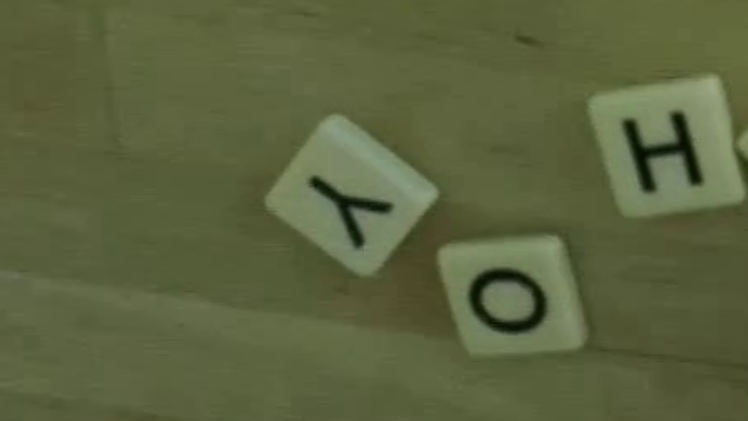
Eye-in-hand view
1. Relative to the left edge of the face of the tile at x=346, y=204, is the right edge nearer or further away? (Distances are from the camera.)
Nearer
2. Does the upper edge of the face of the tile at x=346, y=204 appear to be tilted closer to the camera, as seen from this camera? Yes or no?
Yes
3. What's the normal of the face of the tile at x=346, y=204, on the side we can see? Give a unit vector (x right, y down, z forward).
x=-0.46, y=0.39, z=-0.80
